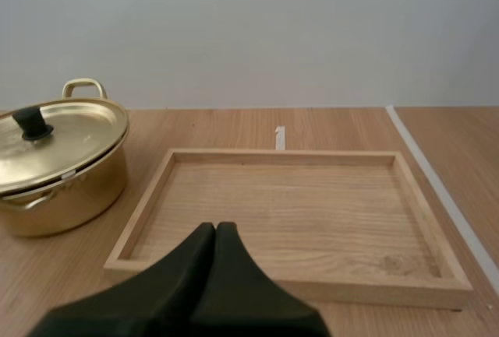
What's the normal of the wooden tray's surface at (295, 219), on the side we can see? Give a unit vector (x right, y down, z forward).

[-0.06, -0.78, -0.62]

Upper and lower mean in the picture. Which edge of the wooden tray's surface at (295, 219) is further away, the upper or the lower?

upper

